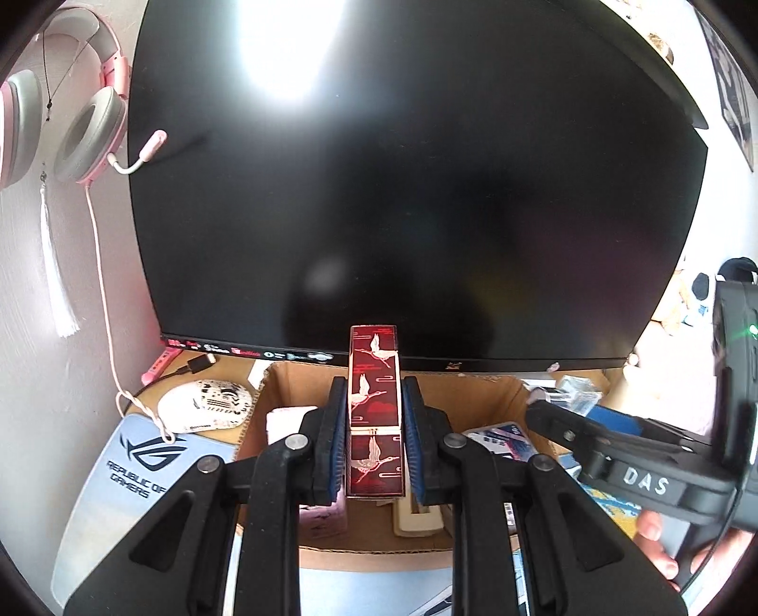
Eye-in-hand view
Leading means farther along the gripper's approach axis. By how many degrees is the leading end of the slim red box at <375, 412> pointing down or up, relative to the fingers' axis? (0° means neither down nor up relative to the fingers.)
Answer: 38 degrees up
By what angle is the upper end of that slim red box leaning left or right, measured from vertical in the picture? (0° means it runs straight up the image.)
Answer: 1 degree right
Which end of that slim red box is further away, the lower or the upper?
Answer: the upper end
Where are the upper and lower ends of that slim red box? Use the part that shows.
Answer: <377, 325> and <374, 497>
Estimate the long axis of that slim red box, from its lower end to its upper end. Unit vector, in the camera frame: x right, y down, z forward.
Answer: [0.01, -0.80, 0.61]
